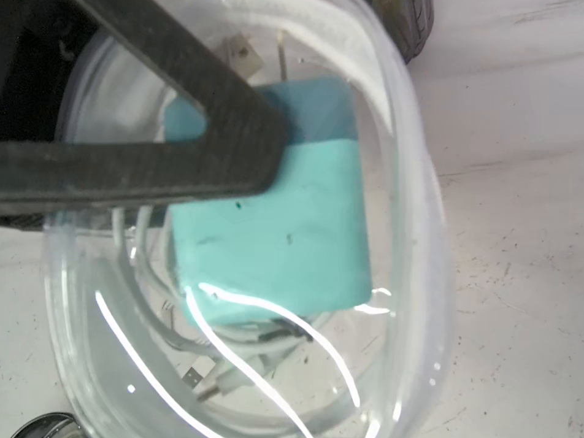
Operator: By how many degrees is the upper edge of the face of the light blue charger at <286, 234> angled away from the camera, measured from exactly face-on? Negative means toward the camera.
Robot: 1
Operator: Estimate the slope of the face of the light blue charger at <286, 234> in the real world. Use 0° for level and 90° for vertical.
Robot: 23 deg
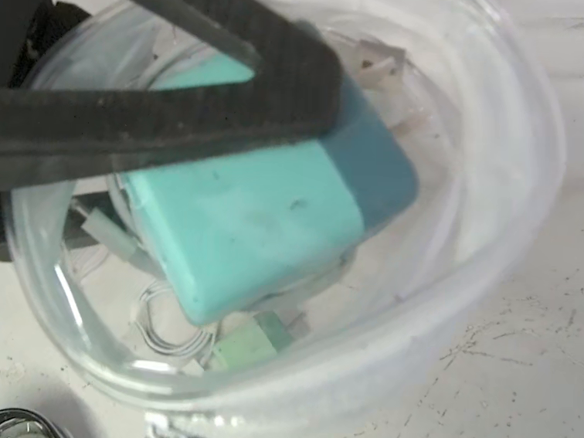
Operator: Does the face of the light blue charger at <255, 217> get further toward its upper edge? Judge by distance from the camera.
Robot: yes
